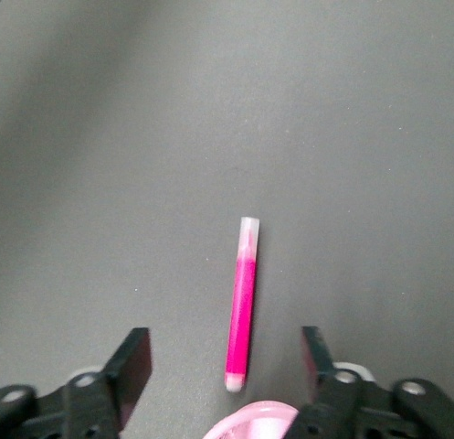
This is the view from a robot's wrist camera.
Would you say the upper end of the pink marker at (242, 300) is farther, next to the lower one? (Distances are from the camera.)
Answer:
yes
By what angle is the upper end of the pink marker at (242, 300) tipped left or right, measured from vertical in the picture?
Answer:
right by 5 deg
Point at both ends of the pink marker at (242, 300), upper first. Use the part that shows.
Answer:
(249, 217) and (234, 392)
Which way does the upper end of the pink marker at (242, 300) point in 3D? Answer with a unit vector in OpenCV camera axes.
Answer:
(0.10, -0.91, 0.41)
